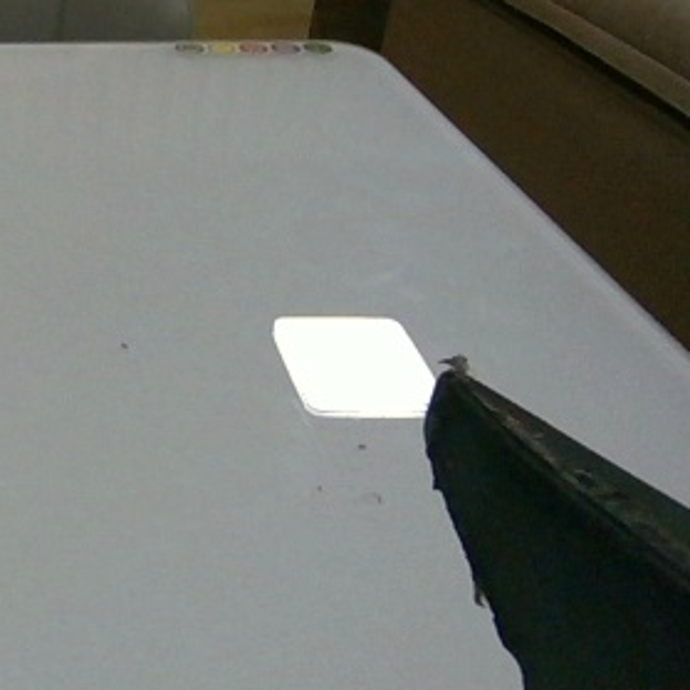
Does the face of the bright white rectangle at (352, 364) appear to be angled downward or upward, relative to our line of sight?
upward
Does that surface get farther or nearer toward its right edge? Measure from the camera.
farther
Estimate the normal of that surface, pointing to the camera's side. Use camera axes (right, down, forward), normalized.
[0.23, -0.79, -0.57]
